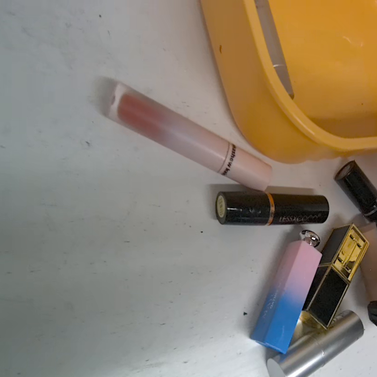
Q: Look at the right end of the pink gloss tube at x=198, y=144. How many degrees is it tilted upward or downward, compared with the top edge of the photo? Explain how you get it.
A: Ends: right x=269, y=182; left x=111, y=98
Result: 28 degrees downward.
